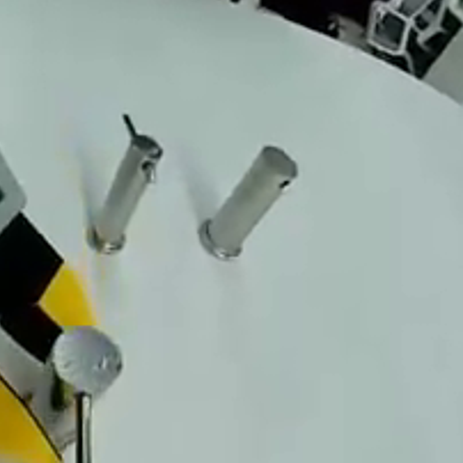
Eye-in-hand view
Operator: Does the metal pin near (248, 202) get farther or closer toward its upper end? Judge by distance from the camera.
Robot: Closer.
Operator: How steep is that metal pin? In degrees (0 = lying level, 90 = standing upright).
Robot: 89 degrees.
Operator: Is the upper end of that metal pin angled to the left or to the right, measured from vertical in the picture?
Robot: Right.
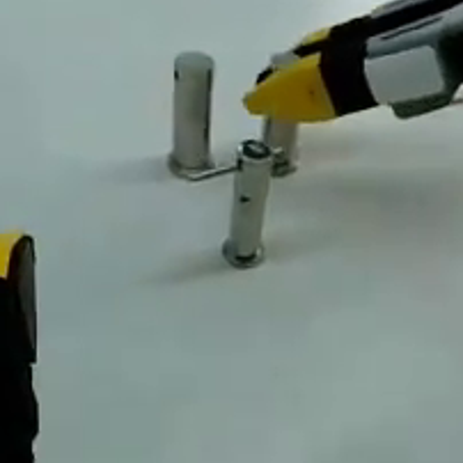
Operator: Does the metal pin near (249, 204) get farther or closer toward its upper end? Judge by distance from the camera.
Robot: Closer.
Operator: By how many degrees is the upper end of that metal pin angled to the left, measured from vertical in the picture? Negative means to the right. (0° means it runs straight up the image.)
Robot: -7
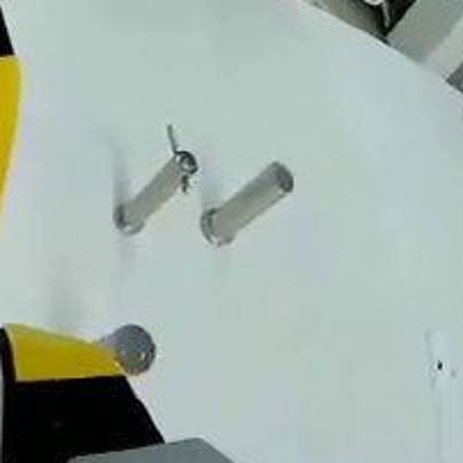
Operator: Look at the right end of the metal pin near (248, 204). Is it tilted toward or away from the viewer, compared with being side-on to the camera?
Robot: Toward.
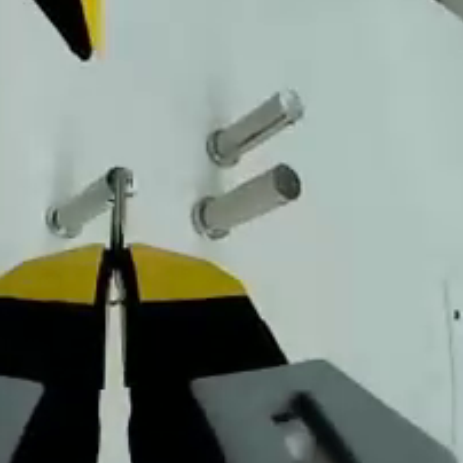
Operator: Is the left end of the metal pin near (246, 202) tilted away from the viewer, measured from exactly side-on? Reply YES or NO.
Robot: YES
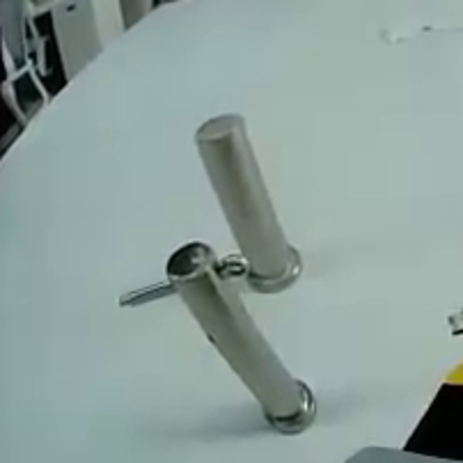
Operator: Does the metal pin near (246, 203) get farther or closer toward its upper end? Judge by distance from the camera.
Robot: Closer.
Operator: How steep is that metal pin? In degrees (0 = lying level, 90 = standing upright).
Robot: 88 degrees.
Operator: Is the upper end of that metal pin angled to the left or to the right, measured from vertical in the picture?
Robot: Left.
